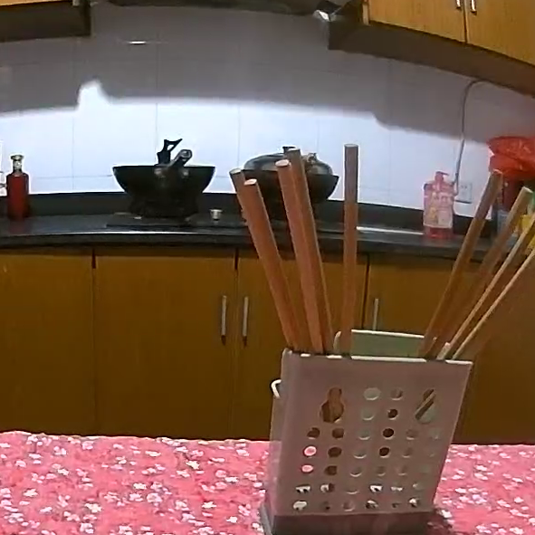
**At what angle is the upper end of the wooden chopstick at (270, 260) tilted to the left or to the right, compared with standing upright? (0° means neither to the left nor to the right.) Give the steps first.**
Ends: upper (239, 168); lower (299, 353)
Axis, lower to upper (right, down, forward): (-0.28, -0.86, -0.43)
Up: (0.07, -0.99, -0.13)
Result: left by 21°

